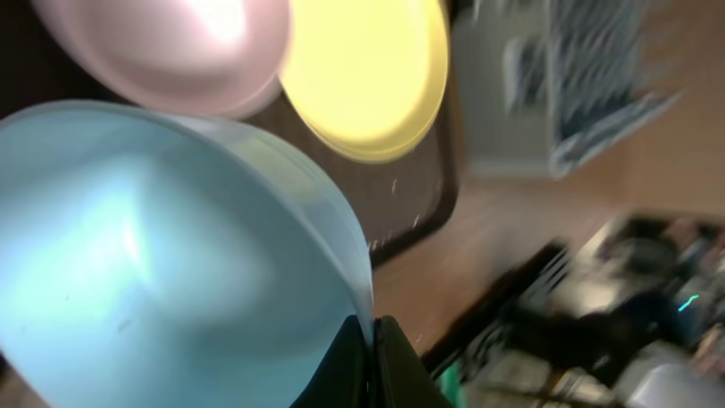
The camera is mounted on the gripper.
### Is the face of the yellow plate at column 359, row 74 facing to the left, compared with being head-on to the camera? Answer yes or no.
no

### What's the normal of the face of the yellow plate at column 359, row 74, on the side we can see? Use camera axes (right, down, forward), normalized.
(0.61, 0.13, -0.78)

